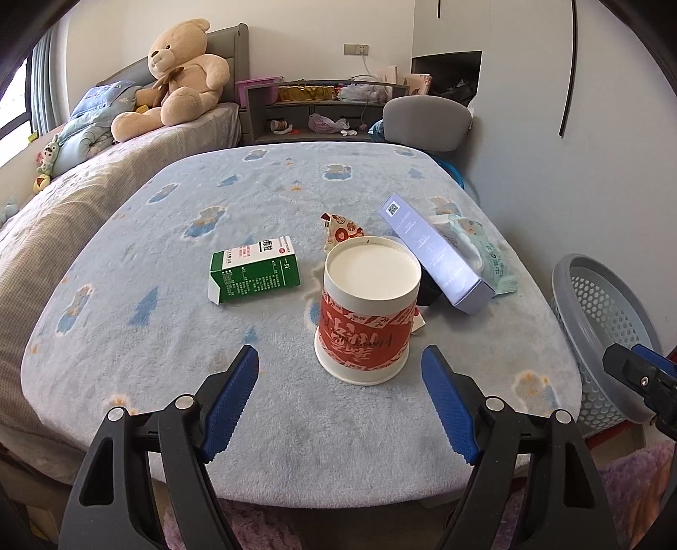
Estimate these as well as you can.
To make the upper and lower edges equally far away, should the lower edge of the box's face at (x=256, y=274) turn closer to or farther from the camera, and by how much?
Turn it closer to the camera by 12°.
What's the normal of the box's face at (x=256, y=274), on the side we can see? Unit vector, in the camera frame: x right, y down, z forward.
[0.29, 0.21, -0.94]
